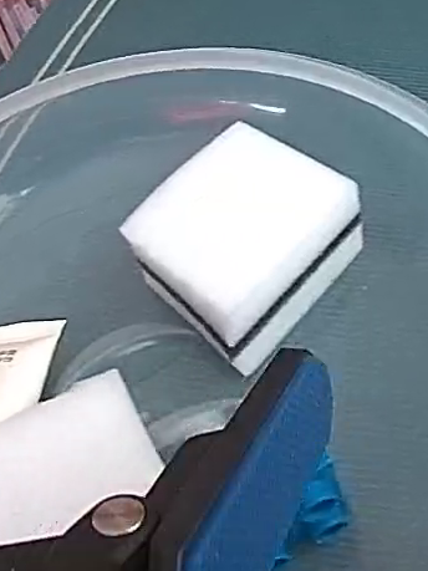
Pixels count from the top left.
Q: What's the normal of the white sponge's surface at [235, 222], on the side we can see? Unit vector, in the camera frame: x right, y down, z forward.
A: x=-0.18, y=-0.55, z=-0.82
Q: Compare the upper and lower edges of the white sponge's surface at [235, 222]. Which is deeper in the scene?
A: Upper.
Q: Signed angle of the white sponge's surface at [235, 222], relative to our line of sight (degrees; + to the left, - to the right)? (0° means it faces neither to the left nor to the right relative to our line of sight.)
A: 11
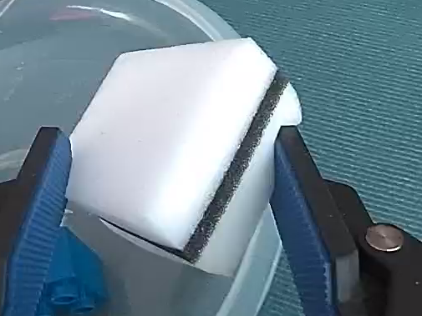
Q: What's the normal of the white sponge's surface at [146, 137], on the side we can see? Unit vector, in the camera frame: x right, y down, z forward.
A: x=-0.50, y=-0.42, z=-0.75
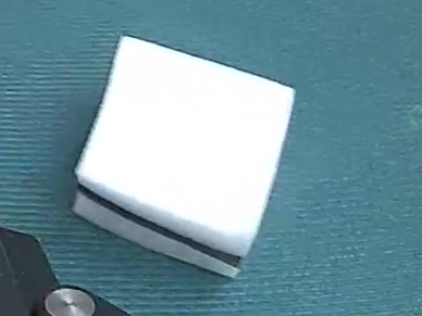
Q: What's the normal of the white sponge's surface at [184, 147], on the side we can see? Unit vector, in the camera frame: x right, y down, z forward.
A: x=0.13, y=-0.46, z=-0.88
